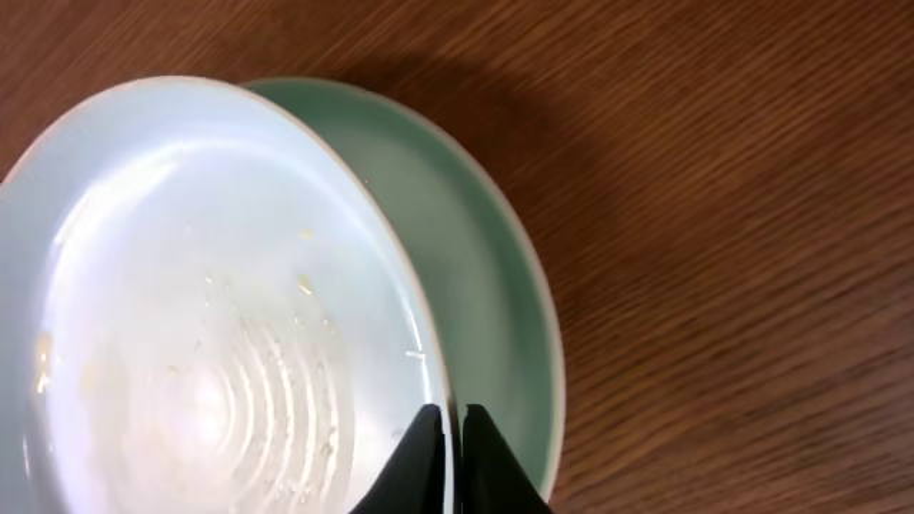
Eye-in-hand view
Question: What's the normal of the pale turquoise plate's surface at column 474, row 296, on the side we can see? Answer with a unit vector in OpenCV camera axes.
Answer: x=-0.23, y=-0.03, z=-0.97

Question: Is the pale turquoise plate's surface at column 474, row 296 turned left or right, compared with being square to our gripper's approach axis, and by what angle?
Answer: 15 deg left

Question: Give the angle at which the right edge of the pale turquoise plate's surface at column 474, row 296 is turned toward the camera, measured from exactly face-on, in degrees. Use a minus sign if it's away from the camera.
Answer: 11

